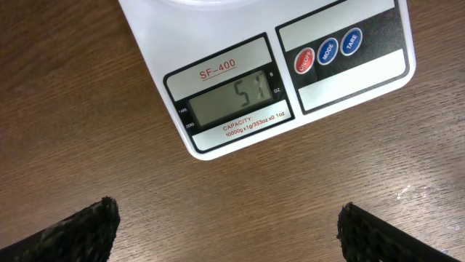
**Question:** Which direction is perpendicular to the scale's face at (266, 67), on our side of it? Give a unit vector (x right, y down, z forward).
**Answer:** [-0.01, 0.27, -0.96]

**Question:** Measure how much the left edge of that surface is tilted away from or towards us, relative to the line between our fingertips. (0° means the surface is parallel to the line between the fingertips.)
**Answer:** away from us by 1 deg

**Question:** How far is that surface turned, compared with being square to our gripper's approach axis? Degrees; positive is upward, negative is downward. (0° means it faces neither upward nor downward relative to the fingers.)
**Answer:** 10

